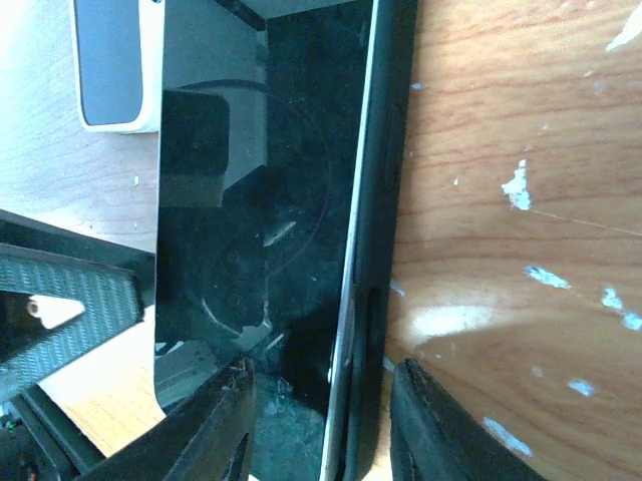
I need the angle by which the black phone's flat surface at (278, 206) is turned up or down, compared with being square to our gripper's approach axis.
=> Up by 22 degrees.
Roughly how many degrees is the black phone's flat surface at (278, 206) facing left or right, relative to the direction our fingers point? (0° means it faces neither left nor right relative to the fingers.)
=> Left by 35 degrees.
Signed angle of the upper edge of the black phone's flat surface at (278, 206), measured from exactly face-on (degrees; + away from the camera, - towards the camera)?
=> -2
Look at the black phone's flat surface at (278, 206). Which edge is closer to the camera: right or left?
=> The right edge.
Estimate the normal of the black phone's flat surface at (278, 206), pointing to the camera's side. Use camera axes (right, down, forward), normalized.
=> x=-0.56, y=0.09, z=-0.82
